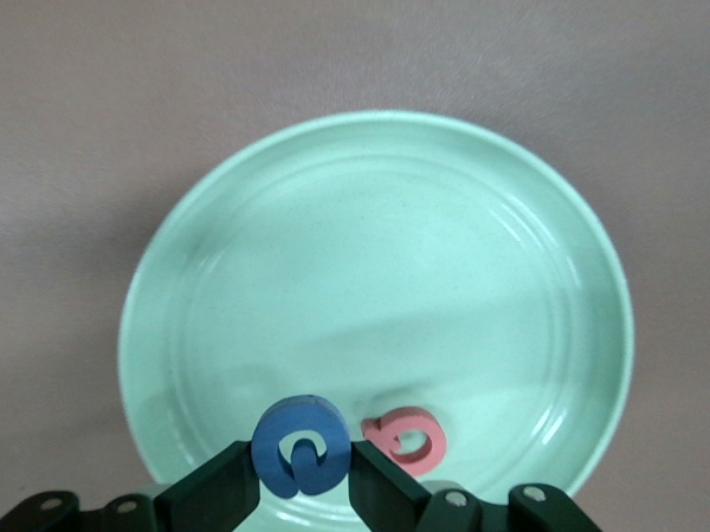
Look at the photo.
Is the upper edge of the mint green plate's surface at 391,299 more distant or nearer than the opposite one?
Nearer
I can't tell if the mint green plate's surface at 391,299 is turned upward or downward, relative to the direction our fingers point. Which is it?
Downward
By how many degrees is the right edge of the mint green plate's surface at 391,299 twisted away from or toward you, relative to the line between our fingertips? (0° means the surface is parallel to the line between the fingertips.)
0 degrees
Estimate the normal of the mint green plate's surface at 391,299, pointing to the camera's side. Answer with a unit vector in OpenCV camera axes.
[0.05, 0.22, -0.98]
